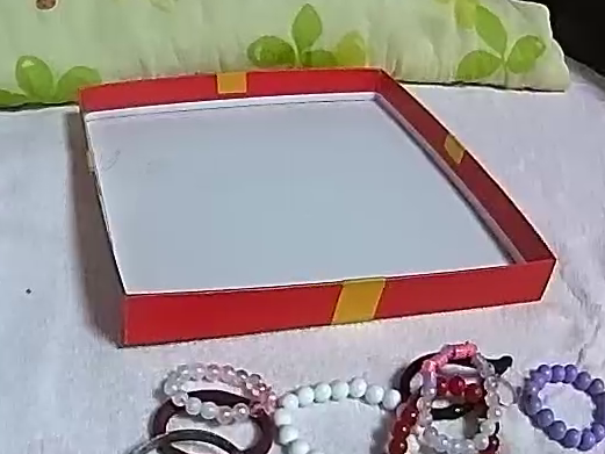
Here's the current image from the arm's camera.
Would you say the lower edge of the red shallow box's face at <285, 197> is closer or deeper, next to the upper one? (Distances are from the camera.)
Closer
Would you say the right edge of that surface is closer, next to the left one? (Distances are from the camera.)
No
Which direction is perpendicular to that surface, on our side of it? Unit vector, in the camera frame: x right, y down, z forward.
[0.13, -0.81, -0.57]
